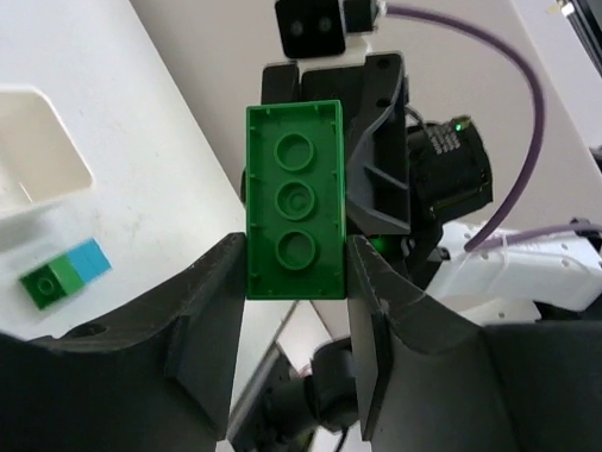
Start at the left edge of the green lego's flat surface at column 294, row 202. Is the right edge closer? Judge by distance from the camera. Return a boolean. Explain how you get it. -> Normal (right, down, forward): x=-0.15, y=-0.06, z=-0.99
Result: true
